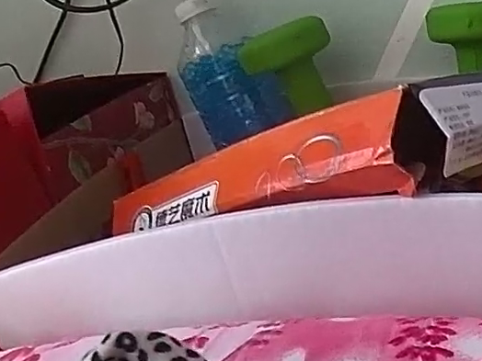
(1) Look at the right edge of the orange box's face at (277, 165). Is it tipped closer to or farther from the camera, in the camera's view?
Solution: closer
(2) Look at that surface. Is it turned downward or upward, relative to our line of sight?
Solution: up
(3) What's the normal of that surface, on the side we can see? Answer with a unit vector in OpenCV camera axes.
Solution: x=-0.78, y=-0.29, z=-0.55
